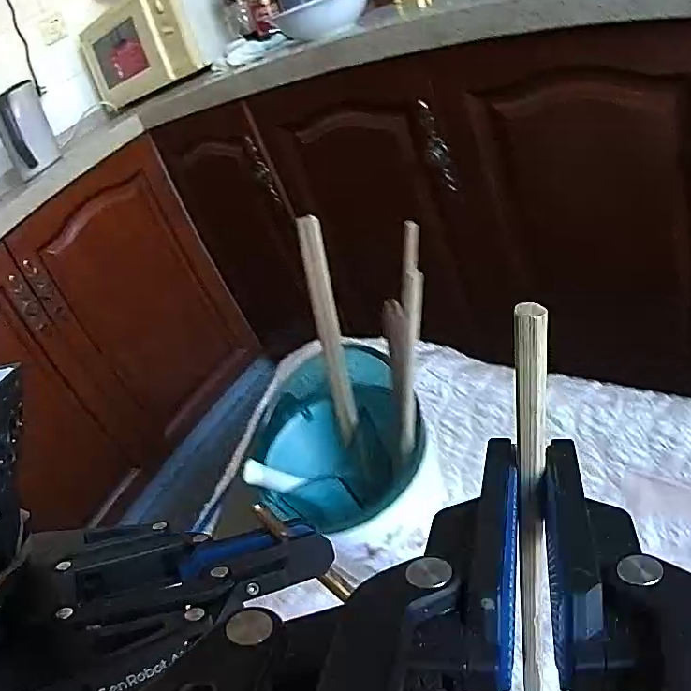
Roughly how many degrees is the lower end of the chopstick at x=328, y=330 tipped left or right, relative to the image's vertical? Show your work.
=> Ends: lower x=354, y=445; upper x=307, y=215
Result: Right by 12°
